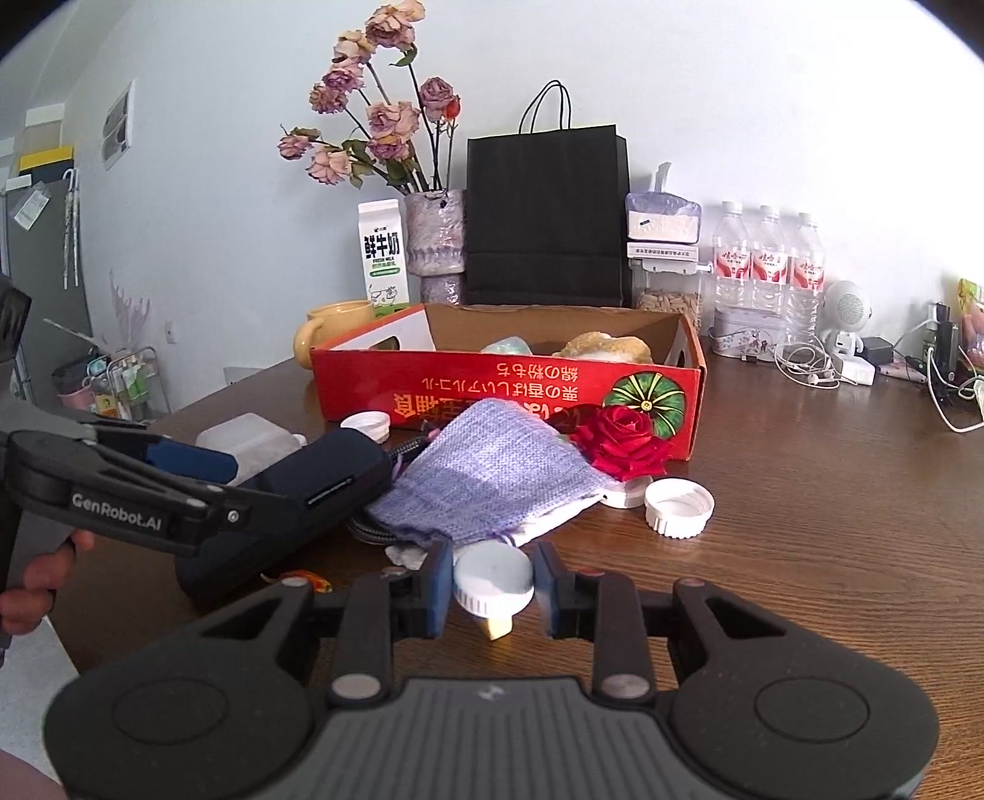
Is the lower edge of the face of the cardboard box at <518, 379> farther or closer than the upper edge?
Farther.
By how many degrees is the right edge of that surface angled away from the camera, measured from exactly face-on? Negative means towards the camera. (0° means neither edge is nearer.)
-17
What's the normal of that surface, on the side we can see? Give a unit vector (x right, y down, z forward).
x=-0.32, y=0.40, z=-0.86
